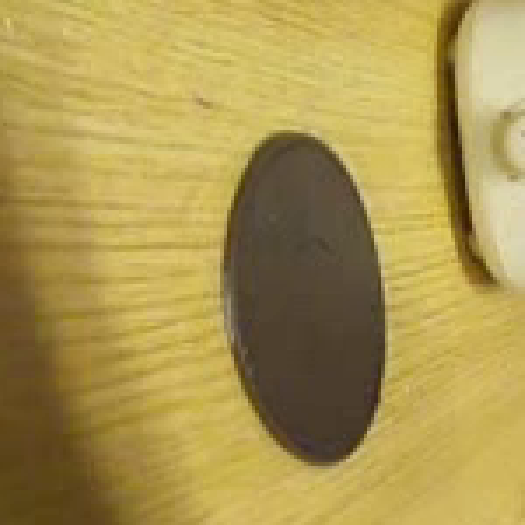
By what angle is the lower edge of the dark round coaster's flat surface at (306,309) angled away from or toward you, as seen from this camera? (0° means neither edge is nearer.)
5 degrees toward me
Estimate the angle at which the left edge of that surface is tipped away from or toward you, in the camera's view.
63 degrees toward me
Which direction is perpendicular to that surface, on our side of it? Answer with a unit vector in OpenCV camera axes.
x=0.87, y=-0.05, z=-0.49
